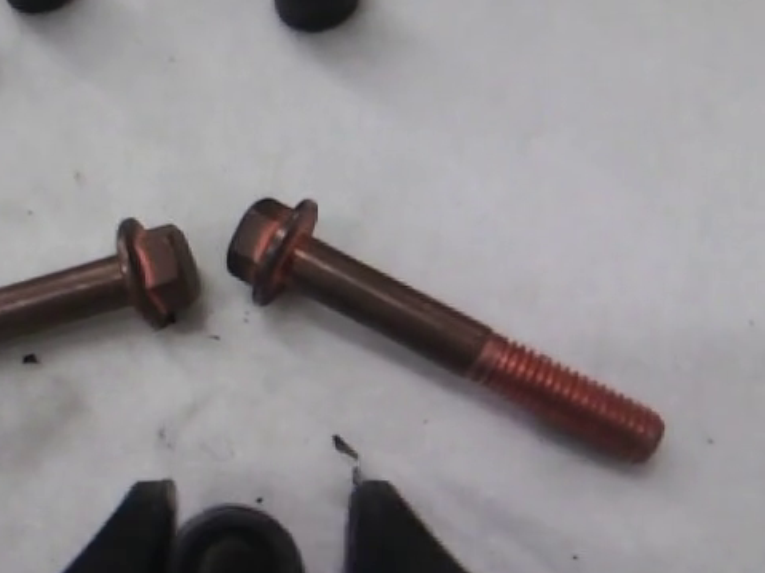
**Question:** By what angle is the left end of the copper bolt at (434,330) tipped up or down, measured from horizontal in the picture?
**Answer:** Up by 28 degrees

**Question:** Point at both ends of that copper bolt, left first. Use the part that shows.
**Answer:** (238,227) and (657,447)

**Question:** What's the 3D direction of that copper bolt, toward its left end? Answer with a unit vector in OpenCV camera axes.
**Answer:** (-0.88, -0.47, 0.07)

